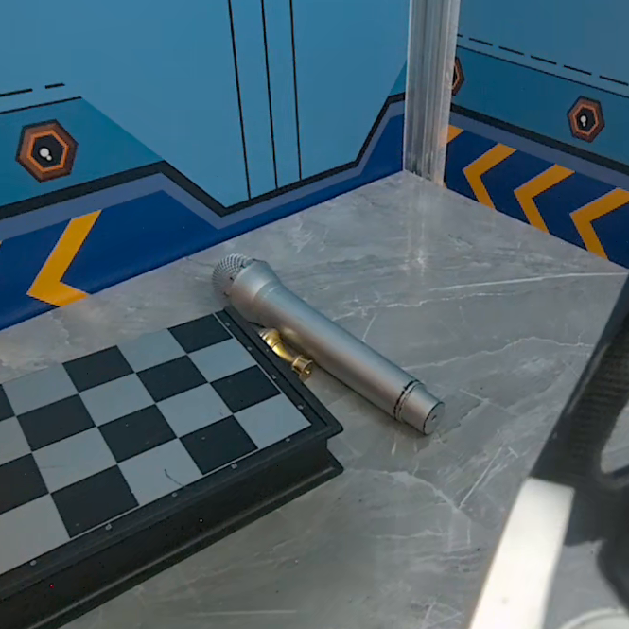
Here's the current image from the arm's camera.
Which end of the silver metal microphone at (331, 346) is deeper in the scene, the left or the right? left
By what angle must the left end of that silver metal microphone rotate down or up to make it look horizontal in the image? turn it 36 degrees down
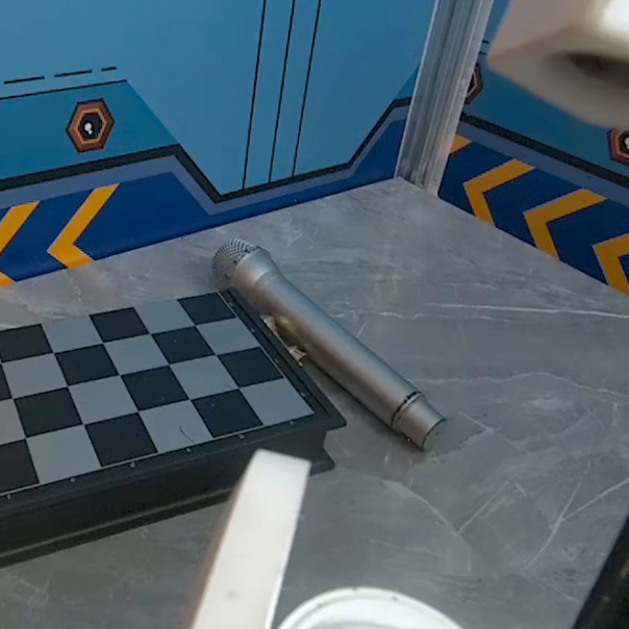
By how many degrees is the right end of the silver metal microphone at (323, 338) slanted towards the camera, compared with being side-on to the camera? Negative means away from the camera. 29
